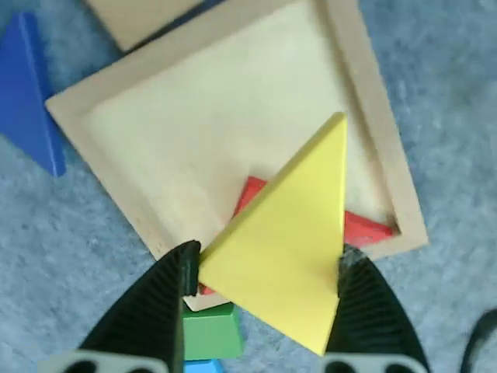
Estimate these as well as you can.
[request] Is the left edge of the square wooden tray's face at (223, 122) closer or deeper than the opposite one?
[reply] Deeper
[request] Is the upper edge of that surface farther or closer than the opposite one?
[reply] Closer
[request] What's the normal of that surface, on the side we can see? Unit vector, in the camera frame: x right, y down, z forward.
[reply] x=-0.09, y=0.45, z=-0.89
